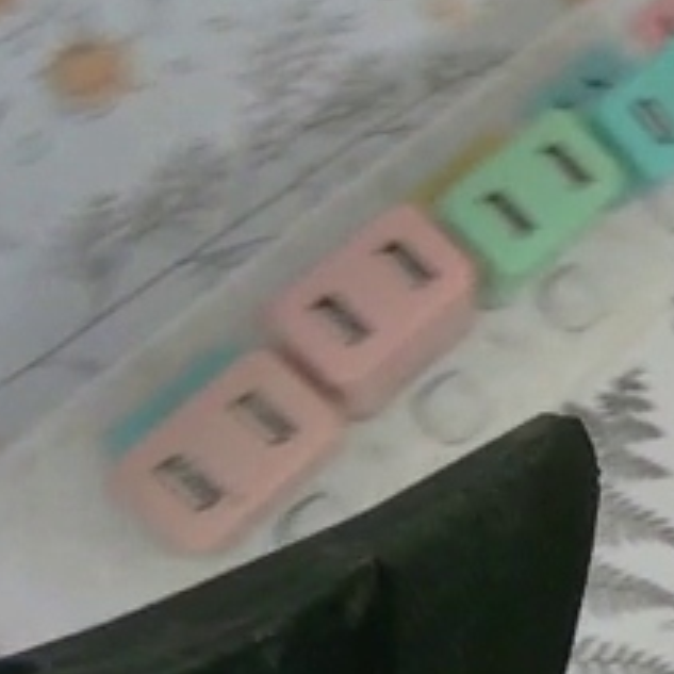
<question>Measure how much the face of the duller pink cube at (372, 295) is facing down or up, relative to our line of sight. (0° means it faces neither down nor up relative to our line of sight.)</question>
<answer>up by 15 degrees</answer>
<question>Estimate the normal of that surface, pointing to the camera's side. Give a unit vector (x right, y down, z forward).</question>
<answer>x=-0.06, y=-0.23, z=-0.97</answer>
